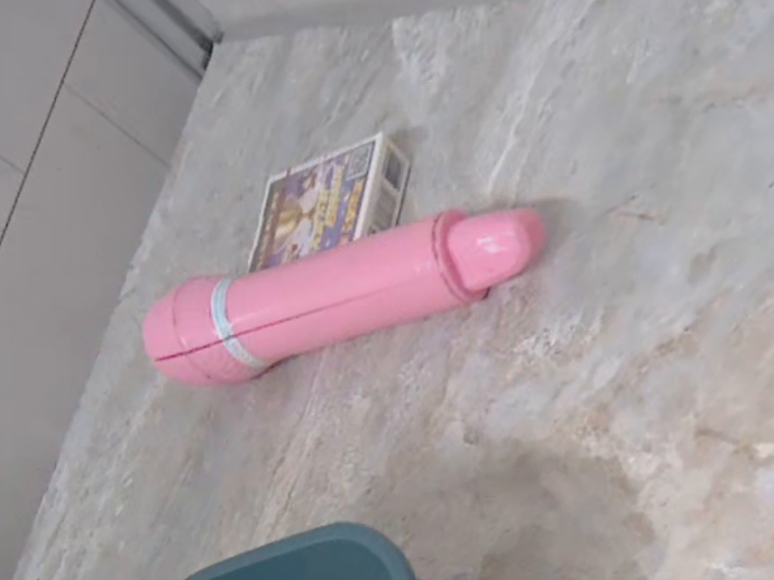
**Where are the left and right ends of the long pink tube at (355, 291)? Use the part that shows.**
(151, 356) and (545, 231)

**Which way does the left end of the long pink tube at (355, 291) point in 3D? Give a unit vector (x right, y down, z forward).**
(-0.71, 0.24, 0.66)

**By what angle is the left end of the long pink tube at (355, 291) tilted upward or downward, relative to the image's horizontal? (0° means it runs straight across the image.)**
Down by 18 deg.

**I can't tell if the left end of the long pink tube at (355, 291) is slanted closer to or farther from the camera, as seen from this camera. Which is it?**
Farther.

